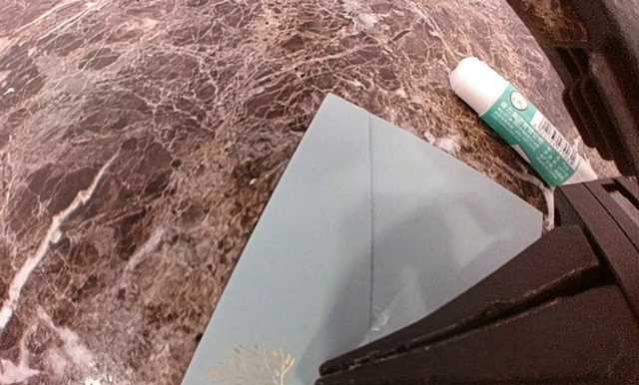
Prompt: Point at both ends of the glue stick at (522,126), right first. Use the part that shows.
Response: (583,191) and (455,67)

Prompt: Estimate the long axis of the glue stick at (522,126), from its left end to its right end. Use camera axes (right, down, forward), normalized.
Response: (0.77, 0.63, -0.13)

